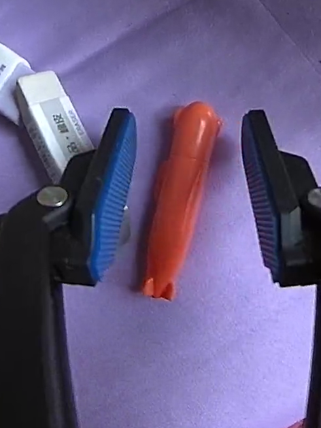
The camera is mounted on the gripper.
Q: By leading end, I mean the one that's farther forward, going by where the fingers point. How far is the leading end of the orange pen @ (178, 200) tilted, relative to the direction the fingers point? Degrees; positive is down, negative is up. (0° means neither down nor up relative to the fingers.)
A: -50
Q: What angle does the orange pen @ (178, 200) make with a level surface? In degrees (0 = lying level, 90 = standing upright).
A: 1°
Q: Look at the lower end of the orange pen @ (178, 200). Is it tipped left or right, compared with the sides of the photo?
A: left
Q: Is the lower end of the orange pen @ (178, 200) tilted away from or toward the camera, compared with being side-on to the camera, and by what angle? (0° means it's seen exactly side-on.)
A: away from the camera by 2°
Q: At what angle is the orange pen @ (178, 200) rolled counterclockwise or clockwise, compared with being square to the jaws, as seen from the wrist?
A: clockwise by 17°
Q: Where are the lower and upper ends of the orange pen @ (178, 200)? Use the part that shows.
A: (153, 298) and (202, 102)
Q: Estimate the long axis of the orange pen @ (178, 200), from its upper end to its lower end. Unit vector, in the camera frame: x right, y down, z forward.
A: (-0.24, 0.97, 0.08)
